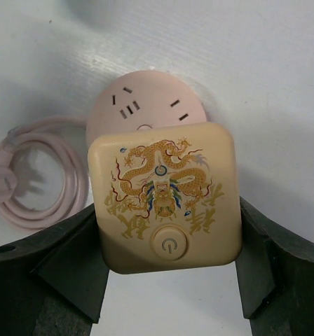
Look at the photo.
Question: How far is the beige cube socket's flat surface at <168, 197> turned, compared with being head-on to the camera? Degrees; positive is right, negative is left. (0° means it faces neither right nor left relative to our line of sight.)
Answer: -4

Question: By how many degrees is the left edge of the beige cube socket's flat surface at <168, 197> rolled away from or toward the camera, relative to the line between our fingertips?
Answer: 0°

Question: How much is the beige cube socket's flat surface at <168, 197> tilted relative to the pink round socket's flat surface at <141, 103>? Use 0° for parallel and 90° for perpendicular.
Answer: 8°

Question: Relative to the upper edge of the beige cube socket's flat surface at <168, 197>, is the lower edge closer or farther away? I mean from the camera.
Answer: farther away

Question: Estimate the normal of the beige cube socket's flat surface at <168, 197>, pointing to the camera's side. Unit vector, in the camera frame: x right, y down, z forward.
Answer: (-0.11, 0.09, -0.99)

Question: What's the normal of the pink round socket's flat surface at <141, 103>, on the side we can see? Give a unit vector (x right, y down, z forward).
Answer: (-0.25, 0.04, -0.97)

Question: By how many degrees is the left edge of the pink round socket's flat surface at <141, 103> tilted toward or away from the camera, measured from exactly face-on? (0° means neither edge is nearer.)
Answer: 17° away from the camera

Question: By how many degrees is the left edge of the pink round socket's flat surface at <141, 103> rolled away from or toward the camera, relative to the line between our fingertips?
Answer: 8° away from the camera

